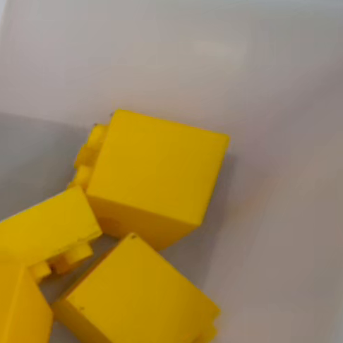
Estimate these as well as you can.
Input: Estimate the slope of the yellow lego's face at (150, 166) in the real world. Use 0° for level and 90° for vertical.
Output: 1 degree
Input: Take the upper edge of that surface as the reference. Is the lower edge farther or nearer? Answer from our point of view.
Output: nearer
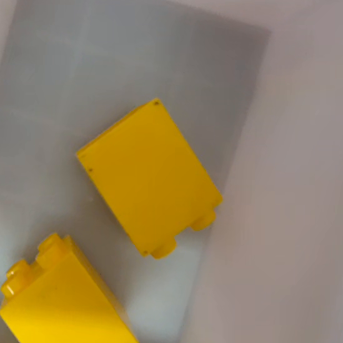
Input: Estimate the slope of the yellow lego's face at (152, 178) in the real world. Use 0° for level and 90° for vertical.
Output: 2 degrees
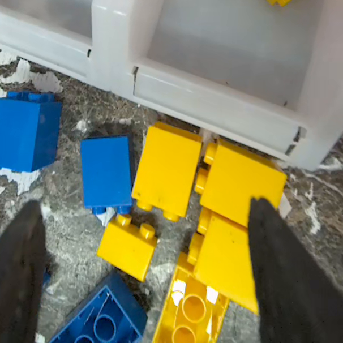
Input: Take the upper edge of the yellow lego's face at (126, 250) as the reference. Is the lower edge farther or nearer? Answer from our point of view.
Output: farther
